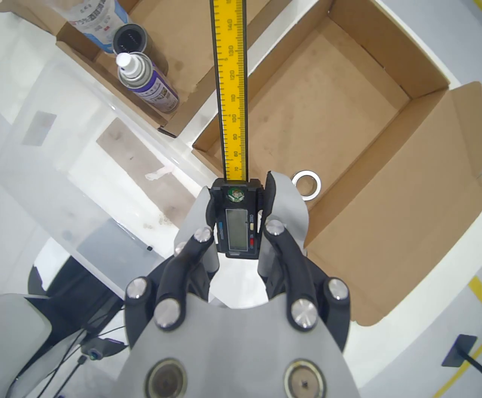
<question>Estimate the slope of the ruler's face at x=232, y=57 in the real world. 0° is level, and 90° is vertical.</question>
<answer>23 degrees</answer>
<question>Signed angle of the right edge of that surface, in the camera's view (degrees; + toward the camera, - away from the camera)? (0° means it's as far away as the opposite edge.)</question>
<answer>4</answer>
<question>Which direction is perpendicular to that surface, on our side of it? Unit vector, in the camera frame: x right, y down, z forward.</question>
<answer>x=-0.02, y=0.54, z=-0.84</answer>
